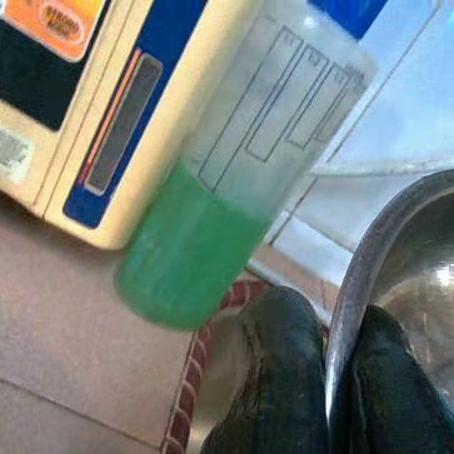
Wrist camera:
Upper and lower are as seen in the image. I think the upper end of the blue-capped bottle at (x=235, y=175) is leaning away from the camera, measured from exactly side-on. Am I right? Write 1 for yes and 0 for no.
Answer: 0
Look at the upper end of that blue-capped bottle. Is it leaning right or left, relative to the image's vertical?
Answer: Right
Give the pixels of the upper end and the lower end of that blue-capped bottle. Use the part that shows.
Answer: (x=329, y=17) and (x=149, y=320)
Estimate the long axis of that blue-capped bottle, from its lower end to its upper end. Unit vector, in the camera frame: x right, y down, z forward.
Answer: x=0.49, y=-0.79, z=-0.36
